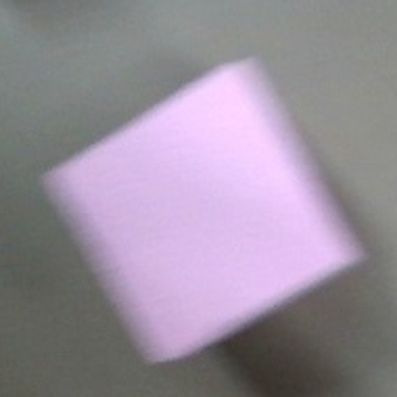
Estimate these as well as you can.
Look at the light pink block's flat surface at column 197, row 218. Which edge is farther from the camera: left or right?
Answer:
left
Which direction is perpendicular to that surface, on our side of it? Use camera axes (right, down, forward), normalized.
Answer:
(-0.25, -0.10, -0.96)
